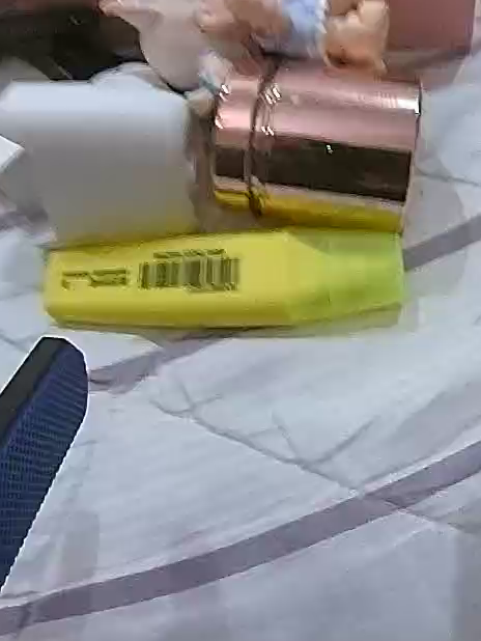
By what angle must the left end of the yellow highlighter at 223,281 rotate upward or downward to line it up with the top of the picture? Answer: turn it up by 4 degrees
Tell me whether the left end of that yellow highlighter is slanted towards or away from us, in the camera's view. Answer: away
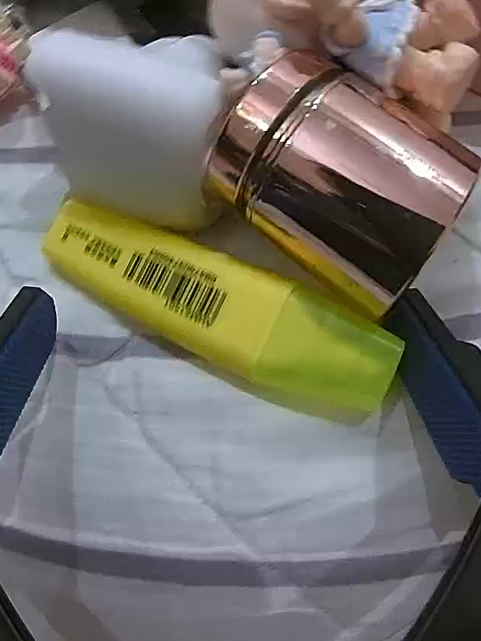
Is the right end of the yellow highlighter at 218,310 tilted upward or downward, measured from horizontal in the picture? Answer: down
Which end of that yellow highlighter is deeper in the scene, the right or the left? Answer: left
